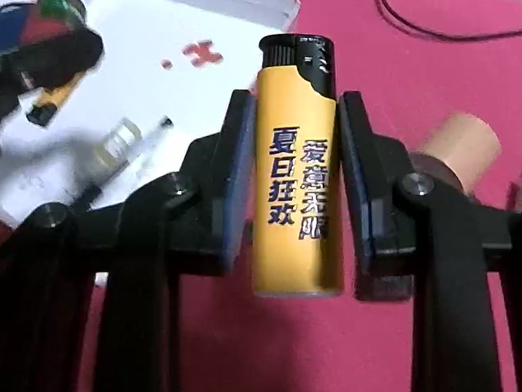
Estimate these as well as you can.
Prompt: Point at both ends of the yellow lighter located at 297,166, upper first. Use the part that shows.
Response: 299,33 and 296,296

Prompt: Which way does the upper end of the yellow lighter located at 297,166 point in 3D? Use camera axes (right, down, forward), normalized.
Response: (0.04, -0.99, 0.14)

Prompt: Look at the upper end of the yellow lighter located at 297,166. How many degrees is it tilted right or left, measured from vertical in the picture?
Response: right by 1°

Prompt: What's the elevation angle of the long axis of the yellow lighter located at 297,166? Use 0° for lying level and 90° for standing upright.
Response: 20°

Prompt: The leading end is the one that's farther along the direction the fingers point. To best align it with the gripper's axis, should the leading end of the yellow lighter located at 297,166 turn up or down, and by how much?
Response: turn it down by 39°

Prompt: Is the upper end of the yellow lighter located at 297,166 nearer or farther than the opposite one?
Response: farther

